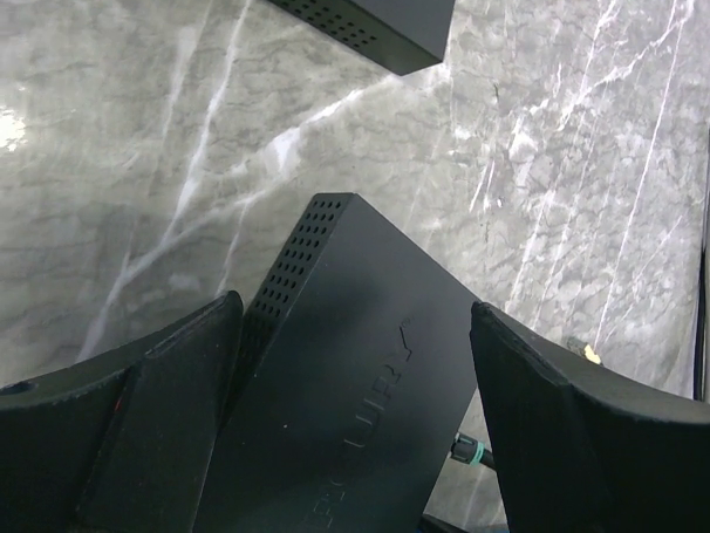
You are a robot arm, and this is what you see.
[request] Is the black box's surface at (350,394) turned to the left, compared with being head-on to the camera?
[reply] no
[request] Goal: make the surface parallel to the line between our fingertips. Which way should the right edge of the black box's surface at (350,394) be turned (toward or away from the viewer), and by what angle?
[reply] turn it 38° toward the viewer
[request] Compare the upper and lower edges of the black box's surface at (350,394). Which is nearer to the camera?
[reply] the upper edge
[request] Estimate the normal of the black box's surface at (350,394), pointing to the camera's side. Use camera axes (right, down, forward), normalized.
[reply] (0.57, 0.12, -0.81)
